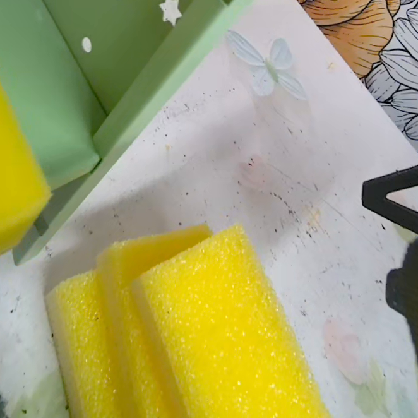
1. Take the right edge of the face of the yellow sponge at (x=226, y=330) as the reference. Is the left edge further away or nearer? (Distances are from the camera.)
nearer
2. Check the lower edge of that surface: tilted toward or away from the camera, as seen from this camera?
toward the camera
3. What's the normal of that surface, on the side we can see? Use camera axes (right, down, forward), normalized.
x=0.55, y=-0.37, z=-0.74
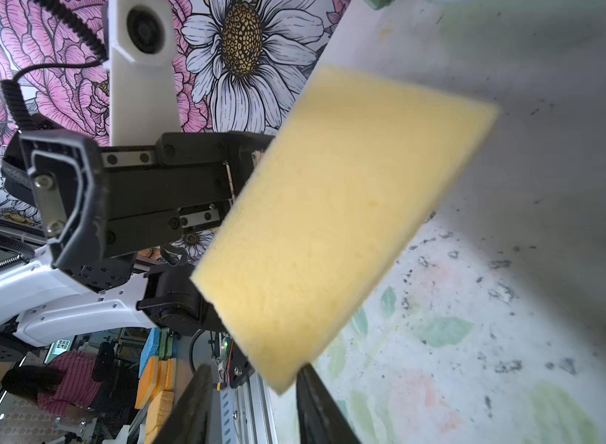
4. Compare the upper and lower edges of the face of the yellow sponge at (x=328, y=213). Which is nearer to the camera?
the lower edge
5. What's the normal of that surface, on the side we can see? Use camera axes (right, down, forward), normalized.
x=-0.34, y=-0.27, z=-0.90
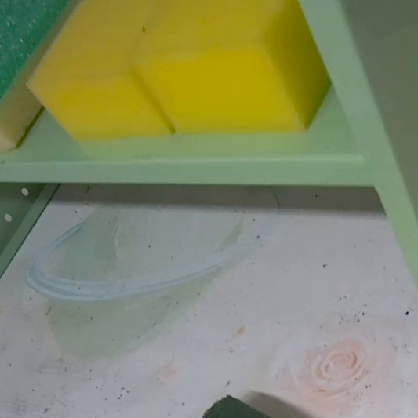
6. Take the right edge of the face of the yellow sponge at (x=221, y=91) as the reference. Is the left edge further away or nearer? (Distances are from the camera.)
further away
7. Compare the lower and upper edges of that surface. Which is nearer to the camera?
the upper edge
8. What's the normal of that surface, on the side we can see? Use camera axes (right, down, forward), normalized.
x=-0.51, y=0.72, z=-0.47
